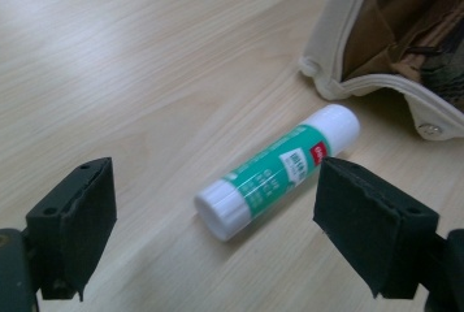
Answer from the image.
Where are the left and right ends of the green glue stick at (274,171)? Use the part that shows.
(205,223) and (351,112)
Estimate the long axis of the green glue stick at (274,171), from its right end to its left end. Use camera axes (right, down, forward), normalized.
[-0.73, 0.51, -0.45]
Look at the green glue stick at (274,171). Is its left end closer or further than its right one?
Closer.
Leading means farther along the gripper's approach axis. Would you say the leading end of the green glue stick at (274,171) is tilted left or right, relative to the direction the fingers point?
Right.
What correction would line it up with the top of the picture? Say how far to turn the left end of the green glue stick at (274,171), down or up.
Turn it up by 37°.
